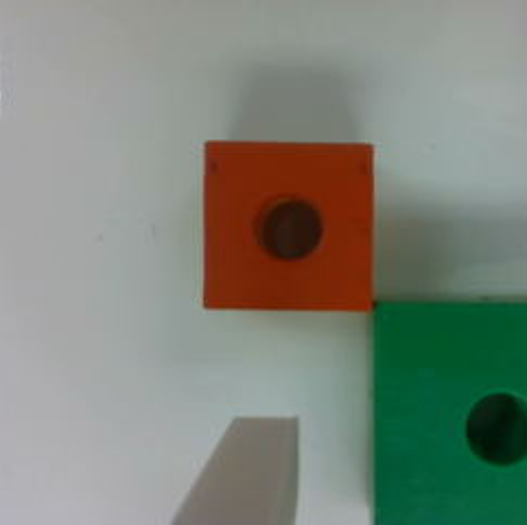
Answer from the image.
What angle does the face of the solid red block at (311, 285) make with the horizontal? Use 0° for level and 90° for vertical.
3 deg.
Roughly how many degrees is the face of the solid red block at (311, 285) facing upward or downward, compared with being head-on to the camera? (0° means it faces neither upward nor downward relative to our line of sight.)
0 deg.
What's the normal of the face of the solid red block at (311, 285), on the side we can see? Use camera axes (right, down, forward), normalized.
(-0.09, -0.04, -1.00)
